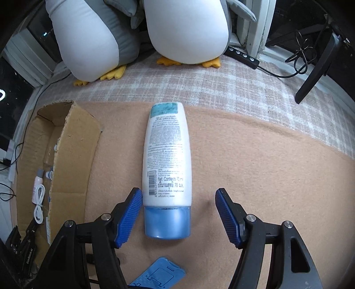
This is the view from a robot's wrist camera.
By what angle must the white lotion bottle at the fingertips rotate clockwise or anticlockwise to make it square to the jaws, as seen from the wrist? turn it 1° clockwise
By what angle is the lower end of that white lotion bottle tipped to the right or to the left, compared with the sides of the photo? 0°
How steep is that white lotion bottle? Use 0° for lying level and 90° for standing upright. 0°
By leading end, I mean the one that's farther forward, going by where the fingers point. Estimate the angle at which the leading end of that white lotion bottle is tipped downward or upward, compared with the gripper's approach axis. 59° upward
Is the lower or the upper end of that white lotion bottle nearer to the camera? the lower end
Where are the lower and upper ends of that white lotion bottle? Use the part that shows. (167,239) and (167,102)
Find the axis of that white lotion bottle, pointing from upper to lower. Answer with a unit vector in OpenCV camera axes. x=0.02, y=0.94, z=-0.35
